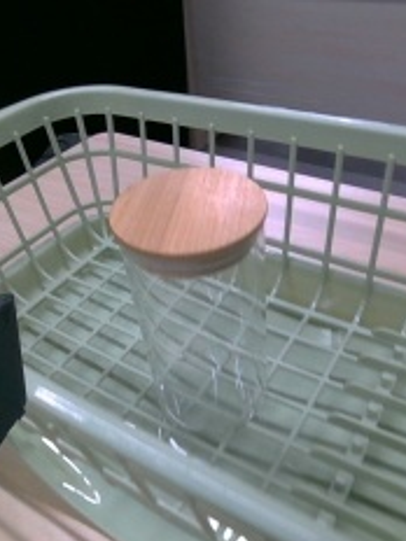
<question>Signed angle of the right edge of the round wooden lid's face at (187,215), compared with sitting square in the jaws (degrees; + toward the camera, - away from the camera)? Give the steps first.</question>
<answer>Normal (right, down, forward): [-0.10, -0.78, -0.62]
Line between the fingertips: [1.00, 0.01, -0.02]
Result: 5</answer>
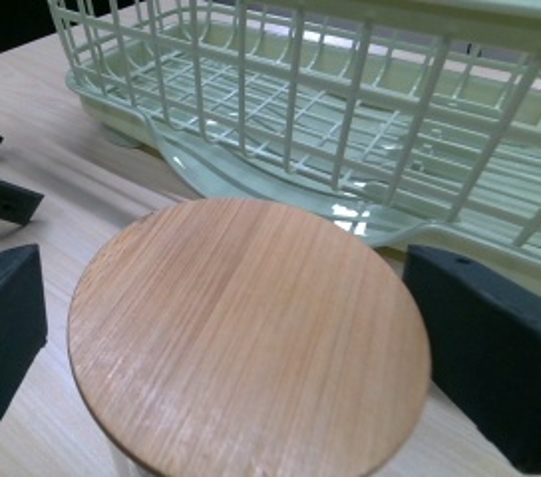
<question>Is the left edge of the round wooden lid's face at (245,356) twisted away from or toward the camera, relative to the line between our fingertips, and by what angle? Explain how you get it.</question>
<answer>Normal (right, down, forward): [0.13, -0.72, -0.68]
Line between the fingertips: [0.98, 0.01, 0.21]
Result: 1° away from the camera</answer>
